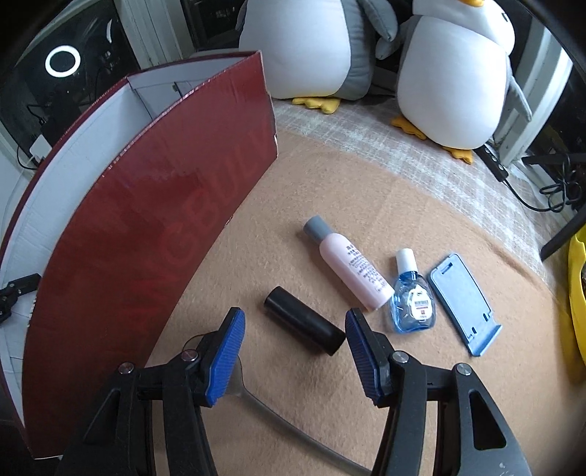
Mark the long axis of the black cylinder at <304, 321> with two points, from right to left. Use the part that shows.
<340, 347> and <269, 293>
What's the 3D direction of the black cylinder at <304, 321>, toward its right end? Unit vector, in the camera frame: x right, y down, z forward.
x=0.78, y=0.55, z=-0.30
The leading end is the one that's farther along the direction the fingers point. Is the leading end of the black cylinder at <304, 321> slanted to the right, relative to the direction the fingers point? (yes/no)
no
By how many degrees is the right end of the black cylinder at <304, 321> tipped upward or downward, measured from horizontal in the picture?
downward by 37°
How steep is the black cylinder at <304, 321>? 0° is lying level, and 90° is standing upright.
1°
